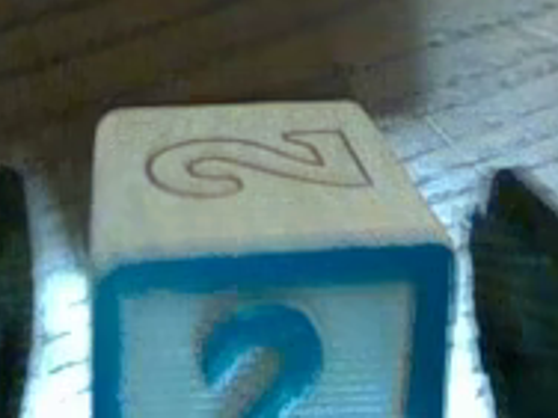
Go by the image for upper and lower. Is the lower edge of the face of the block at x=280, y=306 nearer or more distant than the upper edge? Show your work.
Normal (right, down, forward): (0.12, 0.43, -0.90)
Result: more distant
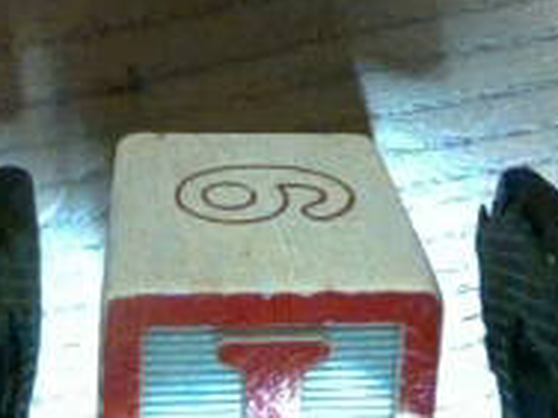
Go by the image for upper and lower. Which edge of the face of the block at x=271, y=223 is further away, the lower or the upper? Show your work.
Normal (right, down, forward): (0.03, -0.85, -0.53)
Result: upper
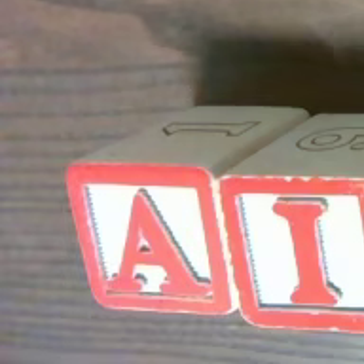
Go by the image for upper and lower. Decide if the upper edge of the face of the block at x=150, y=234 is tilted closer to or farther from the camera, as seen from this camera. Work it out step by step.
Normal (right, down, forward): (-0.64, 0.39, -0.65)
Result: closer
